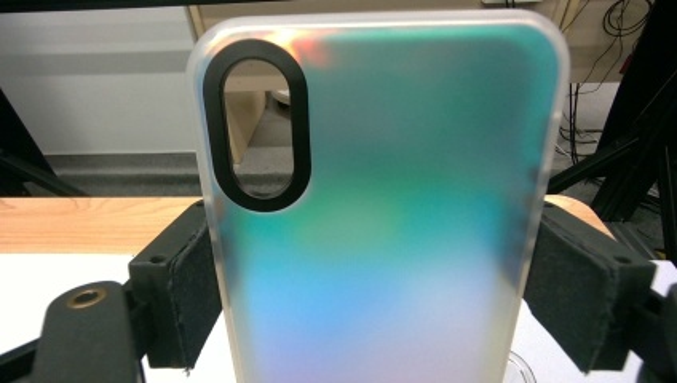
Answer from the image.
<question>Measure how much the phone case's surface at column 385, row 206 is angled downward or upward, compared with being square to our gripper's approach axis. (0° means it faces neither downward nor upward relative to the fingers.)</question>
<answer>6 degrees down</answer>
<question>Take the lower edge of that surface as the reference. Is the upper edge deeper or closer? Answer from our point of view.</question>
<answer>closer</answer>
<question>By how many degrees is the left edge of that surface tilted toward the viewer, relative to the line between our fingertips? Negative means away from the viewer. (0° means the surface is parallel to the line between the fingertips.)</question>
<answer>1</answer>
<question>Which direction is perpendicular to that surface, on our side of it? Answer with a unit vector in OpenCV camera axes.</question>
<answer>x=0.02, y=0.41, z=-0.91</answer>
